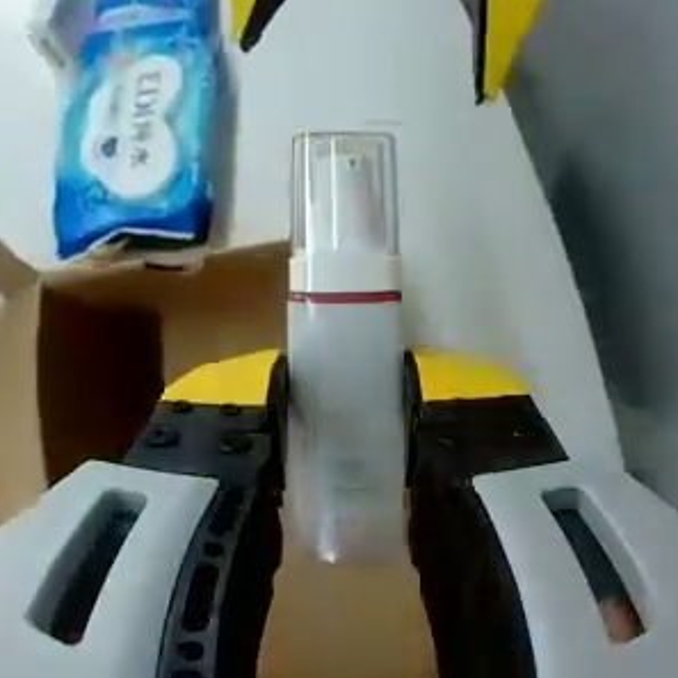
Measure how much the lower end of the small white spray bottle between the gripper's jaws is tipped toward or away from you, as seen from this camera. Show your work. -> Ends: lower 350,561; upper 343,132
Axis, upper to lower (right, down, forward): x=0.01, y=1.00, z=0.02
Result: 3 degrees away.
